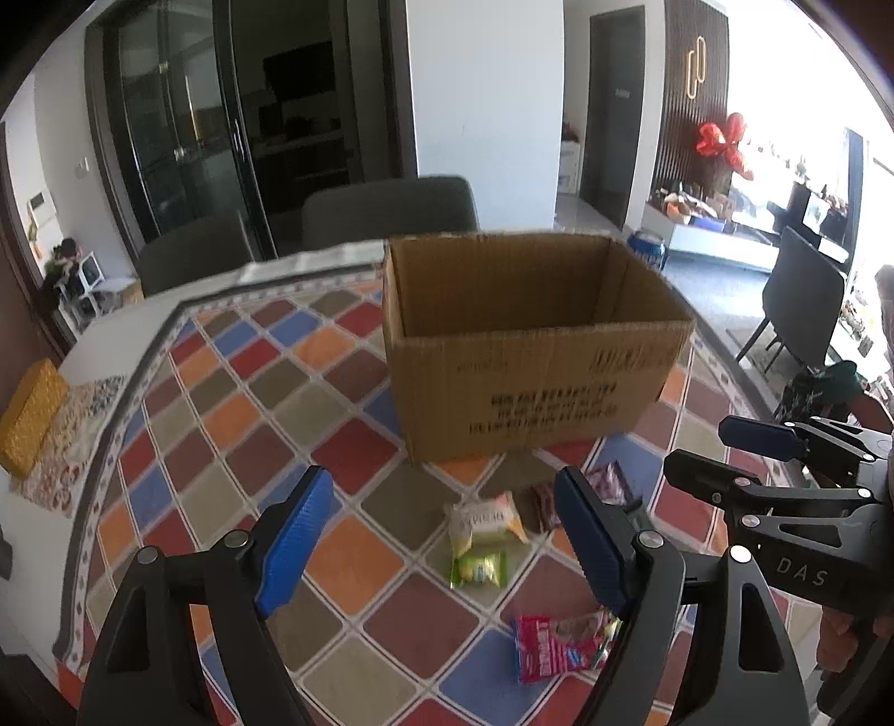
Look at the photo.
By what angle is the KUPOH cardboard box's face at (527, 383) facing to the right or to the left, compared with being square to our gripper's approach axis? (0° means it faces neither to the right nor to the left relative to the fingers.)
right by 7 deg

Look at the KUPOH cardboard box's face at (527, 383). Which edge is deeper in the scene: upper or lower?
lower

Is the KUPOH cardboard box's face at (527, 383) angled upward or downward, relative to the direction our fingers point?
down

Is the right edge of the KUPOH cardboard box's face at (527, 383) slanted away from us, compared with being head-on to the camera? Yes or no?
yes

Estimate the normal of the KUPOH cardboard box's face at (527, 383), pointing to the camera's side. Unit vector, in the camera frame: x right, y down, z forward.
(0.11, 0.72, -0.69)

